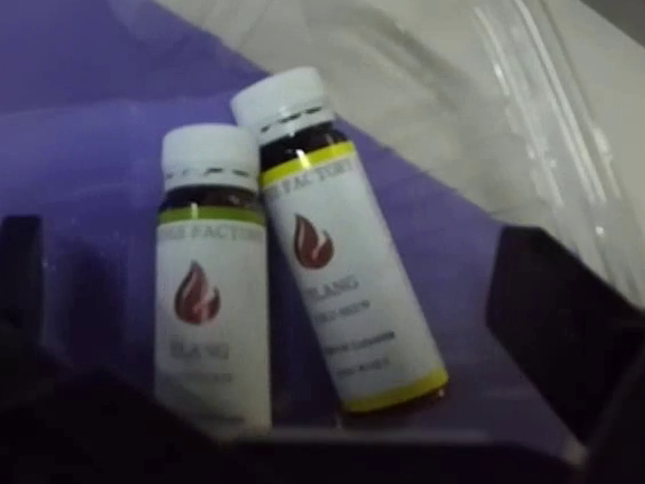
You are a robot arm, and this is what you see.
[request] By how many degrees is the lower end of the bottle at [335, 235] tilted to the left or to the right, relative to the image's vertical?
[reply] 19° right
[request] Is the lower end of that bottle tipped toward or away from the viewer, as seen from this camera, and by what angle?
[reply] 6° toward
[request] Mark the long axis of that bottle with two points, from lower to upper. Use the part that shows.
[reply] [396, 409] and [278, 73]
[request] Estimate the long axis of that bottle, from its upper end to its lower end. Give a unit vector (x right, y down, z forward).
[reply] [0.31, 0.95, -0.10]
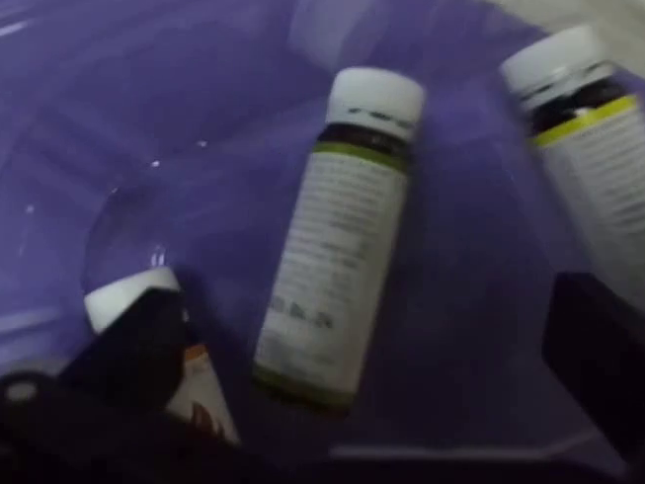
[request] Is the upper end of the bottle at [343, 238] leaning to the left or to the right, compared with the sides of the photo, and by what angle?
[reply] 15° right
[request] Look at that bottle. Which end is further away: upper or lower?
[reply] upper
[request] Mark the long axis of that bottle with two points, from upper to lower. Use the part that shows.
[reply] [389, 71] and [298, 404]
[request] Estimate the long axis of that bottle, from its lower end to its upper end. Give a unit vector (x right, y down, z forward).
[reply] [0.26, -0.95, 0.15]
